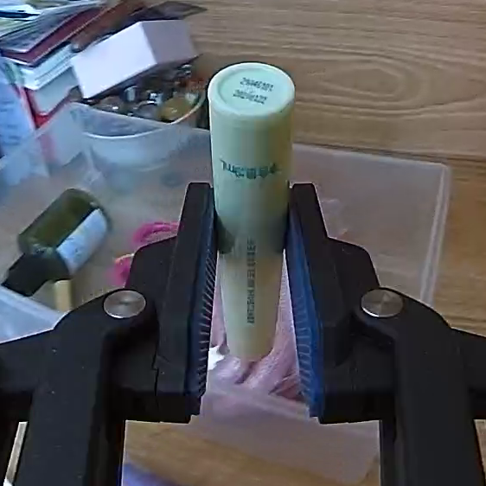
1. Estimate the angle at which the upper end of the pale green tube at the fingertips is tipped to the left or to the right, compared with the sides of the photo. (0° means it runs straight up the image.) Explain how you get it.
Ends: upper (254, 63); lower (248, 359)
Result: 1° right.
